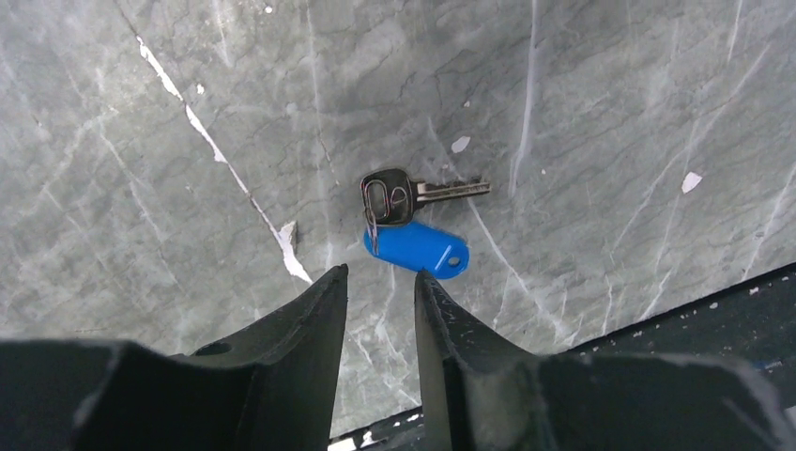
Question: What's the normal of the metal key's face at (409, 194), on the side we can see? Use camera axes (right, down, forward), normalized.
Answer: [0.12, 0.34, -0.93]

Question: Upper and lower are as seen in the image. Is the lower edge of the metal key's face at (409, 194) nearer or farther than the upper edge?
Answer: farther

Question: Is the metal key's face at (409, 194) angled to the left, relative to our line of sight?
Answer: no

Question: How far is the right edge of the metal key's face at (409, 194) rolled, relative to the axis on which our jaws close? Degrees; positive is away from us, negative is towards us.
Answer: 7

